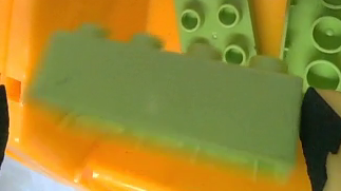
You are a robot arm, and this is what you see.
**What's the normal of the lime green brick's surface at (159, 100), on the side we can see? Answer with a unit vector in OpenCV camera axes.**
x=-0.20, y=-0.21, z=-0.96

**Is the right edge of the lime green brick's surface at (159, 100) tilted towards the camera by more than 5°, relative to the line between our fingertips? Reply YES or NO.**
YES

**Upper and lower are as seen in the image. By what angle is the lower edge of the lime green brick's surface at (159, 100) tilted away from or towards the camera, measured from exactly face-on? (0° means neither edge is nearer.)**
12° towards.

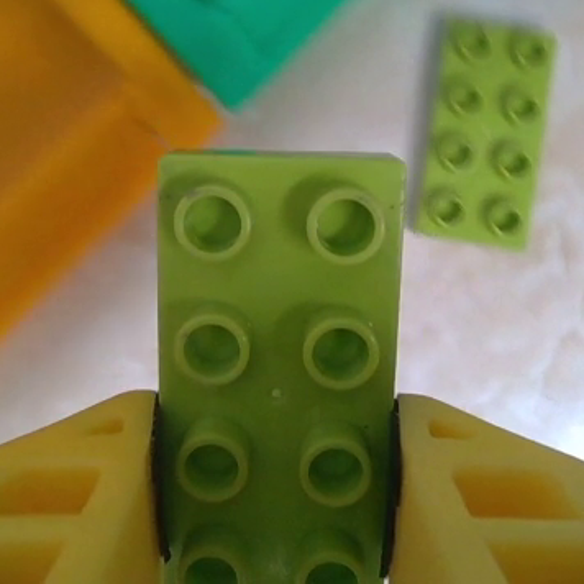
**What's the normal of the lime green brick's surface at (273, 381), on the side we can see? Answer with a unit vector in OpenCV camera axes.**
x=-0.01, y=0.19, z=-0.98

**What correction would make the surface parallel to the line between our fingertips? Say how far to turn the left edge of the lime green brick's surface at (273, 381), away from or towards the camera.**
Turn it 2° towards the camera.

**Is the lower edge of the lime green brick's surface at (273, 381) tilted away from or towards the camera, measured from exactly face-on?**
Away.

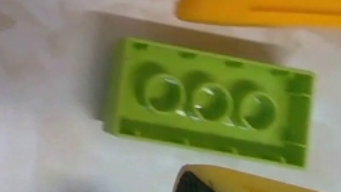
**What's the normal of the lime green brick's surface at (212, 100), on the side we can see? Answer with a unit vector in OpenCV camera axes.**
x=0.51, y=-0.02, z=-0.86

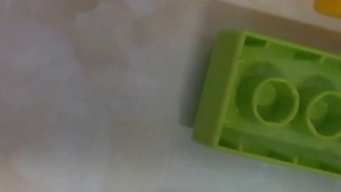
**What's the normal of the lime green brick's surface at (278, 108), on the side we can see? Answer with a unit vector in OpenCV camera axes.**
x=0.52, y=0.16, z=-0.84

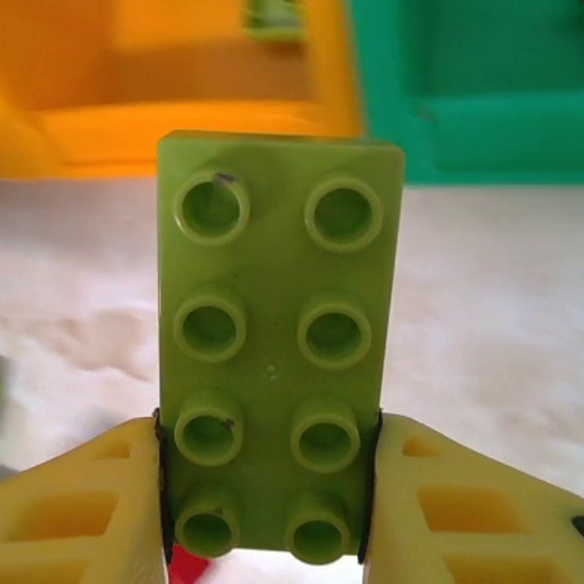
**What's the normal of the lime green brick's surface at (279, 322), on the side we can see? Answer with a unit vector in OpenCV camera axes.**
x=0.01, y=0.30, z=-0.95

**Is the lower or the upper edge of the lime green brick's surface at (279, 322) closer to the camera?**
Upper.

